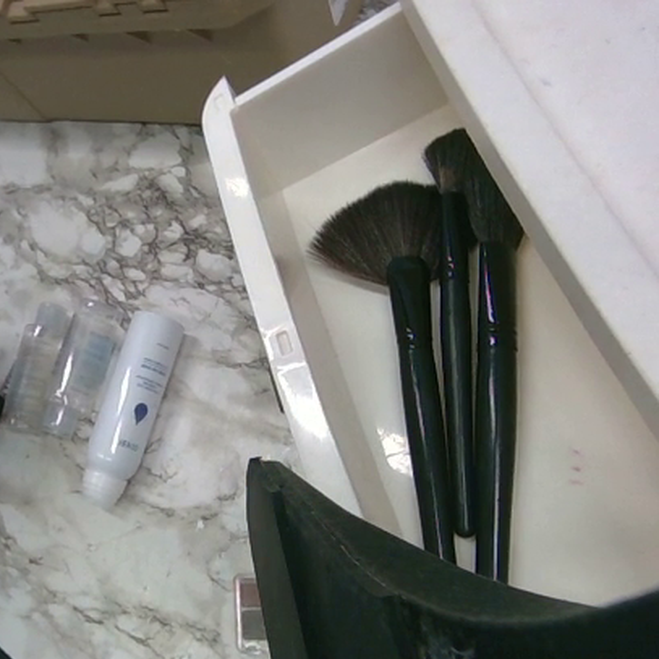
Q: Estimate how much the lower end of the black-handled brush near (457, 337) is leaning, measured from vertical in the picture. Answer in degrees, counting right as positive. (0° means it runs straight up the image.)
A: 2
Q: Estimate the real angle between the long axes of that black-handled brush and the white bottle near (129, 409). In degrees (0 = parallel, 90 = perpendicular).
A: 14°
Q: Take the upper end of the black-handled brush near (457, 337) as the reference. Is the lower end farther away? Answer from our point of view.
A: no
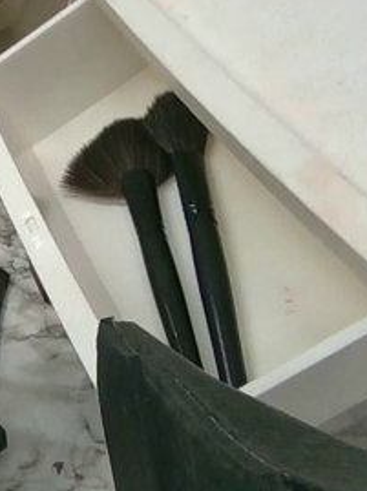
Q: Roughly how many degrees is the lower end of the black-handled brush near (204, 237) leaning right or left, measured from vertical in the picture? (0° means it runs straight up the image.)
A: 12° right
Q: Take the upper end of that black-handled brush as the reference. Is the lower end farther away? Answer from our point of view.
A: no
